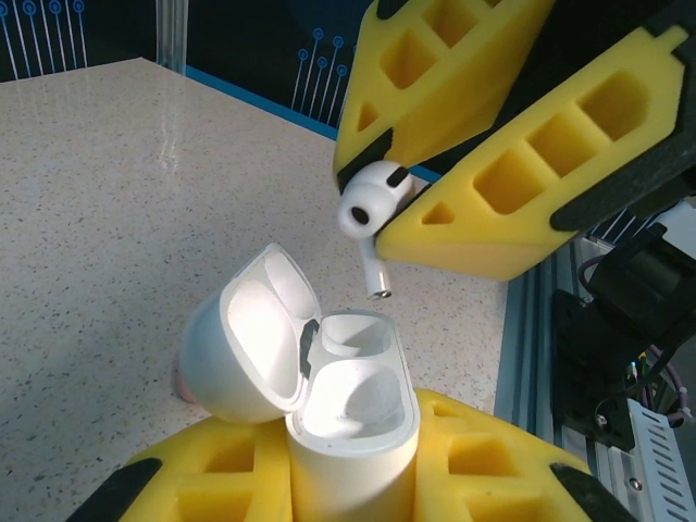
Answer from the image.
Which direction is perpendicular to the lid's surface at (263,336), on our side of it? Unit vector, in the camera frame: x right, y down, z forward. (0.85, -0.51, -0.12)
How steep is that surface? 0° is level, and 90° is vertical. 47 degrees
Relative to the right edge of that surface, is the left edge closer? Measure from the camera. Yes
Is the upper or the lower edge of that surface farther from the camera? Upper
